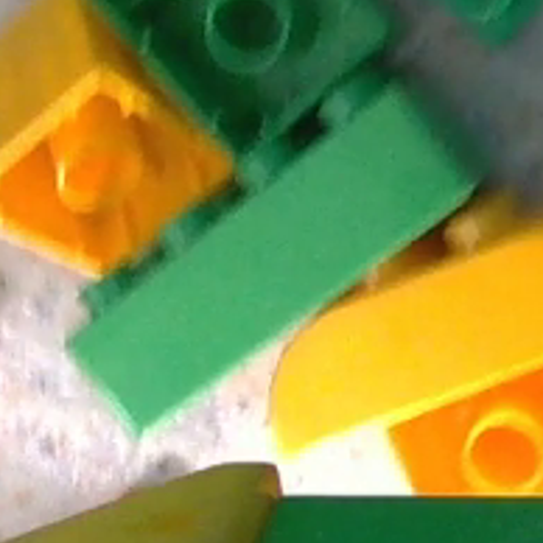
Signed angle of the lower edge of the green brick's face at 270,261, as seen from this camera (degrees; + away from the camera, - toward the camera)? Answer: 13
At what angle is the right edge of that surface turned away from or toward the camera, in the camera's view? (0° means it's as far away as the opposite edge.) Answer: 17 degrees toward
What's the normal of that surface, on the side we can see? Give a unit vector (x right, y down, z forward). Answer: [-0.29, 0.22, -0.93]
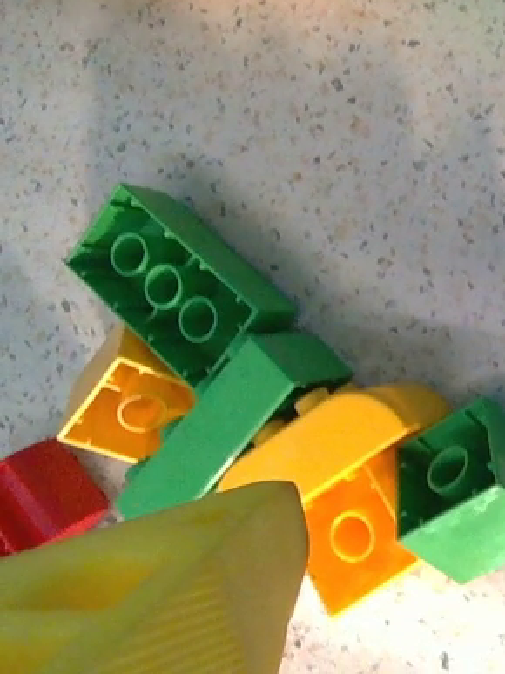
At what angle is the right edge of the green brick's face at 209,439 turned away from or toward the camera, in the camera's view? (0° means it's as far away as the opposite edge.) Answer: 39 degrees toward
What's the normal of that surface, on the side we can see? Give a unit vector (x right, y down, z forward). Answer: [-0.59, 0.01, -0.81]
